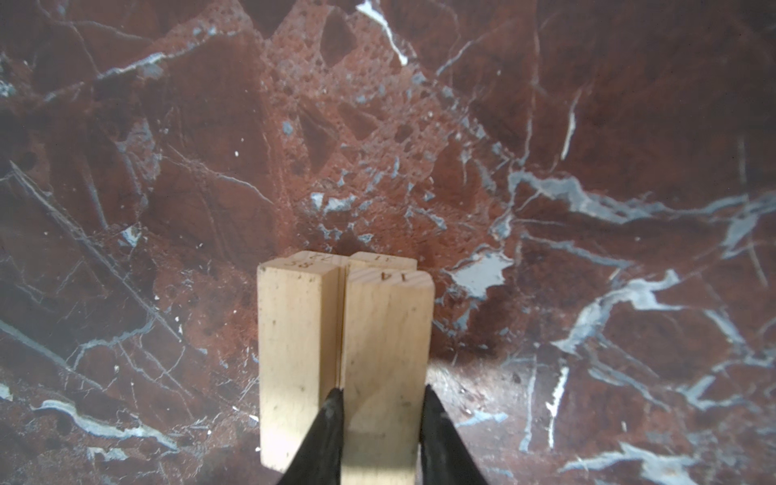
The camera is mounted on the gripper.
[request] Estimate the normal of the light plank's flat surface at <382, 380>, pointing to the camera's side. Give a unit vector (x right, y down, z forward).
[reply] (-0.07, 0.16, -0.98)
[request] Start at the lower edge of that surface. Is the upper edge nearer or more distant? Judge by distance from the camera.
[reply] Nearer.
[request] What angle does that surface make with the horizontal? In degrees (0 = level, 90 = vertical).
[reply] 8°.
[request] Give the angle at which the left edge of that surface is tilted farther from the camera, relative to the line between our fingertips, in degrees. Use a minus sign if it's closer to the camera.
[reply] 7
